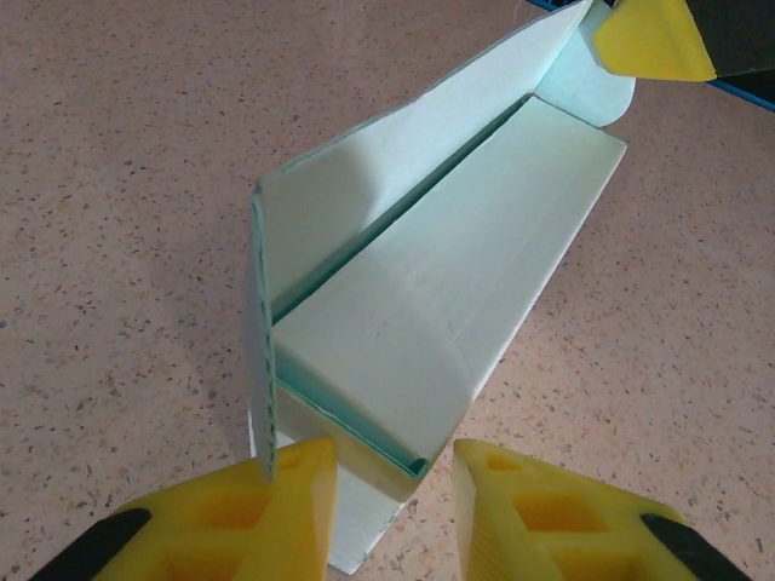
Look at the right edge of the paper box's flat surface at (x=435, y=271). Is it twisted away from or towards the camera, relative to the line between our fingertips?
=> away
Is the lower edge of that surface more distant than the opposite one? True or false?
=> false
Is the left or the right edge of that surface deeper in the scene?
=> right
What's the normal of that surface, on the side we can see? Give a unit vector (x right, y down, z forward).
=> [0.26, -0.56, -0.79]
